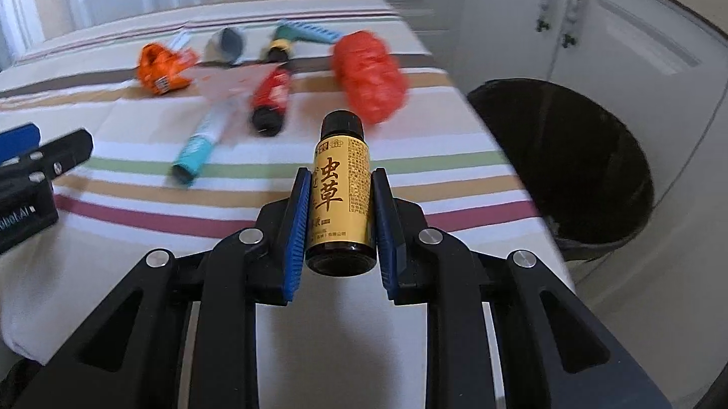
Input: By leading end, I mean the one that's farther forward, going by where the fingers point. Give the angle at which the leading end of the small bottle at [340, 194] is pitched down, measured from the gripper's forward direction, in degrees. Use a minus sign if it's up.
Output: -24
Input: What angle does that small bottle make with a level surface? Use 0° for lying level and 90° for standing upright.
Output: 4 degrees
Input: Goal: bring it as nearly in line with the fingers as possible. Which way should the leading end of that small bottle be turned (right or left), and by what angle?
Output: 0 degrees
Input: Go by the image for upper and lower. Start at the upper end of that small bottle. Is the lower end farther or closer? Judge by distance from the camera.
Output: closer
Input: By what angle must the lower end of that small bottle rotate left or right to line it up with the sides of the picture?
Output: 0 degrees
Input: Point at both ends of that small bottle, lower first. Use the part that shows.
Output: [340, 276] and [341, 110]
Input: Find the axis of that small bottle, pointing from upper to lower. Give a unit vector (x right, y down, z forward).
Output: x=0.05, y=0.84, z=-0.53
